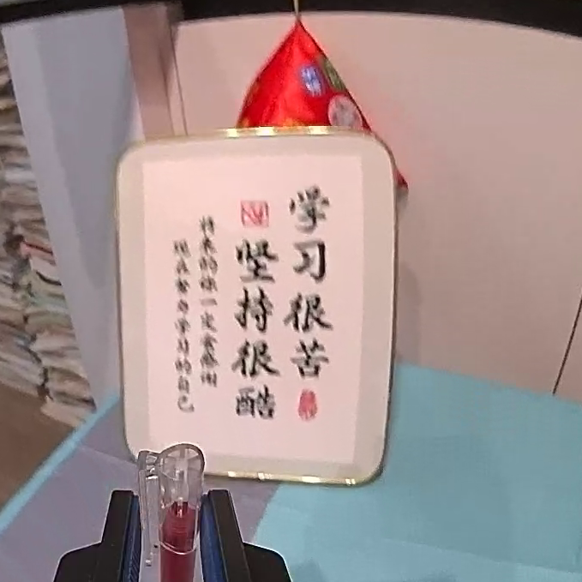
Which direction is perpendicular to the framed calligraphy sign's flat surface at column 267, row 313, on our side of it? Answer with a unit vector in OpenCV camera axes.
(-0.07, 0.06, -1.00)
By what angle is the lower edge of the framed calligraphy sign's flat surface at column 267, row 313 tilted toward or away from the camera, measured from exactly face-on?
6° away from the camera
